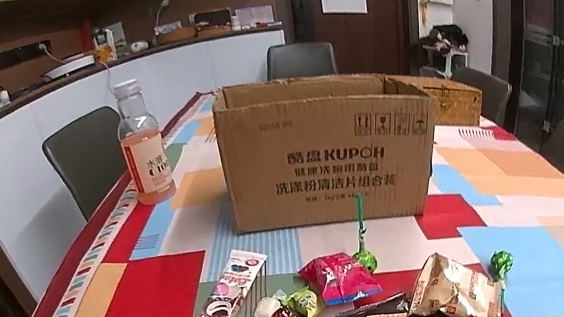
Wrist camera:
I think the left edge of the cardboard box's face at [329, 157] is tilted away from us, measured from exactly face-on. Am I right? no
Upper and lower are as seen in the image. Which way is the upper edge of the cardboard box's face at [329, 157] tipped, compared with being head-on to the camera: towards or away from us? towards us
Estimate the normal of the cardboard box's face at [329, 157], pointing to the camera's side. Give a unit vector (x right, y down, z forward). [0.08, 0.38, -0.92]
